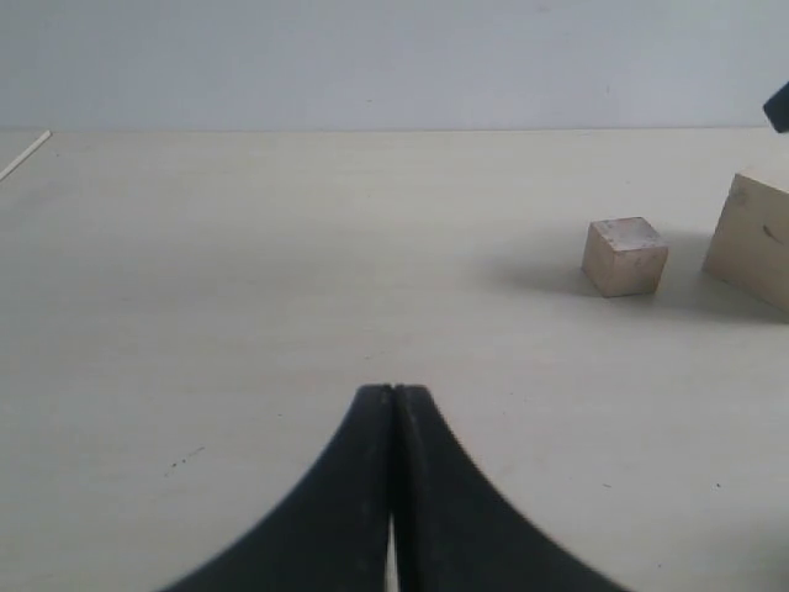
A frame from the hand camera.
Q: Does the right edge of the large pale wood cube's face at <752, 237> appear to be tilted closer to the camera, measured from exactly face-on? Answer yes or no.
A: Yes.
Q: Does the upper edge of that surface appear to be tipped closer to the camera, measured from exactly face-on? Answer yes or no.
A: Yes.
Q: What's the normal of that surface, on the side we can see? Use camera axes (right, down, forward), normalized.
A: [-0.87, 0.38, -0.31]
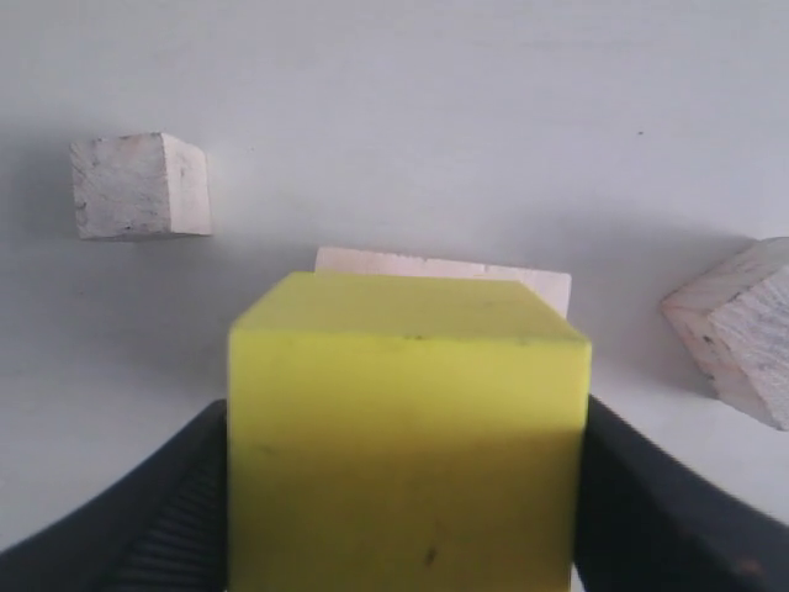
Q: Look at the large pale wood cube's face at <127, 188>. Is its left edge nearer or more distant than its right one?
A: More distant.
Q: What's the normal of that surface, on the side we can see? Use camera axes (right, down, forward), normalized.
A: [-0.11, 0.10, -0.99]
